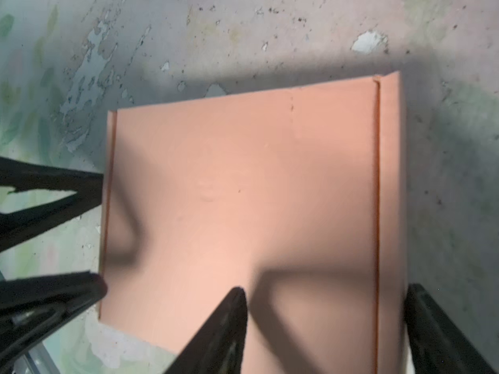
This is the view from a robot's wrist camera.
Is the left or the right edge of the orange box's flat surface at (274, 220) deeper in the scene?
the left edge
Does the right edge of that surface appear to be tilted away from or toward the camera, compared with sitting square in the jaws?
toward the camera
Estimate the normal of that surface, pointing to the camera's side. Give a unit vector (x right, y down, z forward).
[-0.63, 0.04, -0.78]
